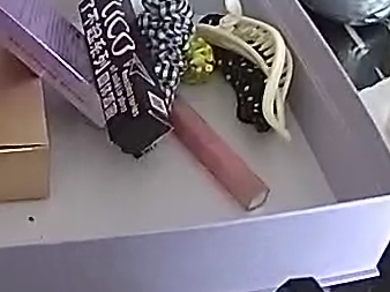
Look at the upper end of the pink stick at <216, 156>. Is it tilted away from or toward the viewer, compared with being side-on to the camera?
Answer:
away
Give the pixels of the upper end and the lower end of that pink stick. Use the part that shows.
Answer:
<171, 106> and <261, 206>
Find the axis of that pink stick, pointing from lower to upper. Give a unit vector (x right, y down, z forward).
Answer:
x=-0.58, y=-0.64, z=0.50
